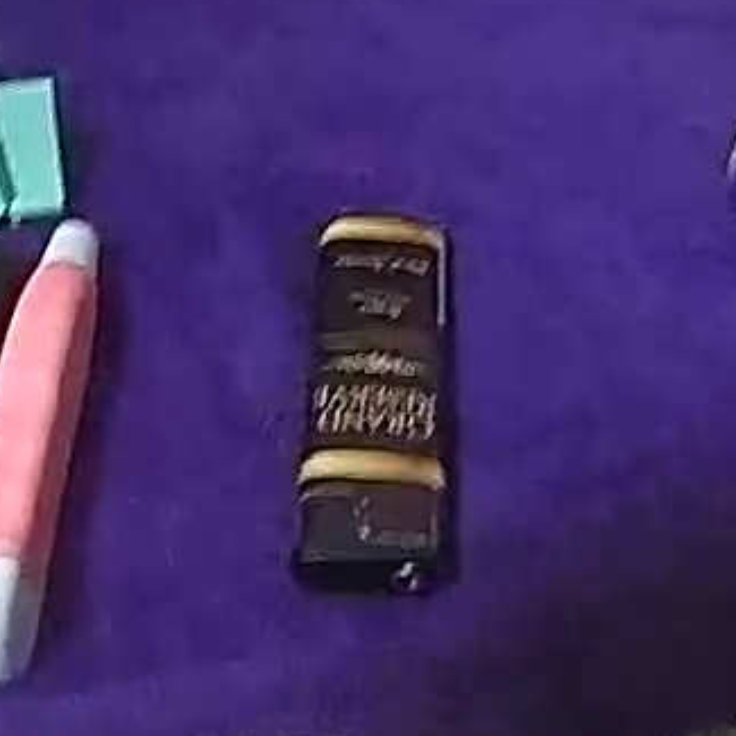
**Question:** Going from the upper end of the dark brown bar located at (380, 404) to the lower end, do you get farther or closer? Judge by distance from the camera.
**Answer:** closer

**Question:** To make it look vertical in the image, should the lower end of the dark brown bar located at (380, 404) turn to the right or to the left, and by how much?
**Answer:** turn it to the right by 3°

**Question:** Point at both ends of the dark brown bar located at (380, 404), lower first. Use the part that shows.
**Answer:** (370, 593) and (390, 215)

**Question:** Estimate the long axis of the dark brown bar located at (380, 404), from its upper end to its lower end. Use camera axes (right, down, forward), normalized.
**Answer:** (-0.04, 0.74, -0.67)

